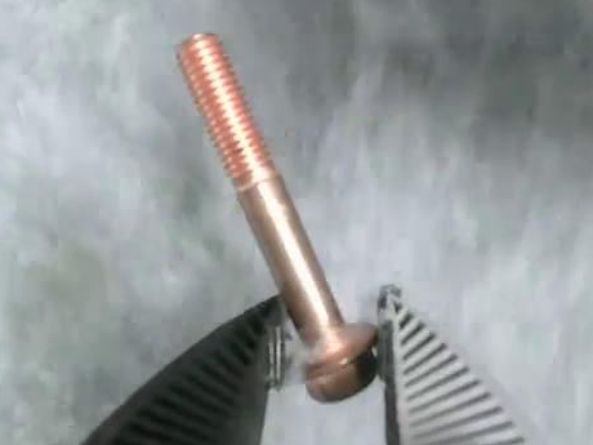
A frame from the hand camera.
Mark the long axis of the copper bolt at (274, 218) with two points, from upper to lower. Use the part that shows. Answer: (190, 37) and (354, 394)
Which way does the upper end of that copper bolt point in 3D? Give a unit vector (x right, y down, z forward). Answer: (-0.42, -0.91, 0.00)
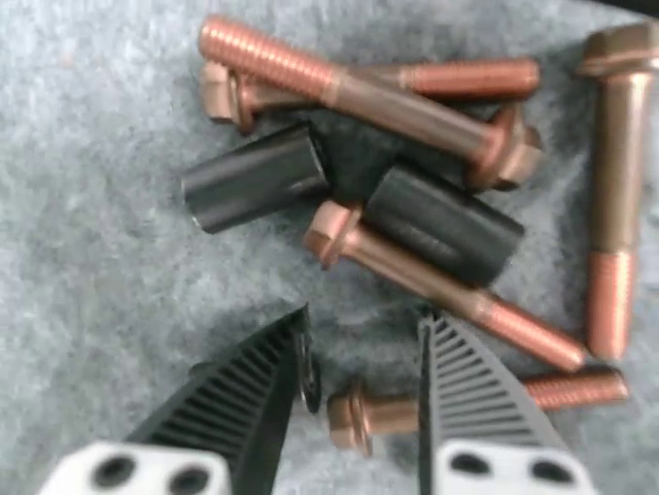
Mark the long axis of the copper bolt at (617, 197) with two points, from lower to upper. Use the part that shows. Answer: (605, 358) and (628, 25)
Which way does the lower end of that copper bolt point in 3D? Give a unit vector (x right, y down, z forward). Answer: (0.07, 0.97, 0.23)
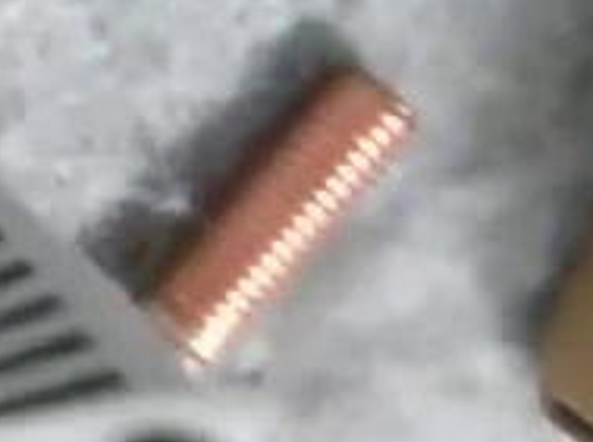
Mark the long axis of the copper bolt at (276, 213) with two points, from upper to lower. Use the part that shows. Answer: (384, 86) and (169, 339)
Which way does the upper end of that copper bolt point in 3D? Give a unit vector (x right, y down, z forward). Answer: (0.63, -0.77, 0.10)
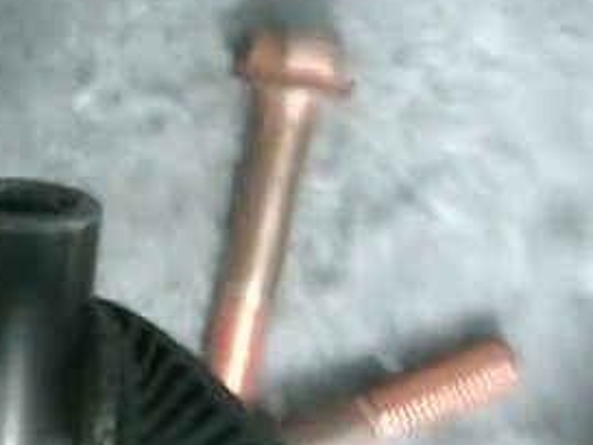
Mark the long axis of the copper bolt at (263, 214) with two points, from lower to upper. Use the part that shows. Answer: (226, 395) and (299, 34)
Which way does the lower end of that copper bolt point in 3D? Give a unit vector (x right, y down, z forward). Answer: (-0.20, 0.93, 0.30)
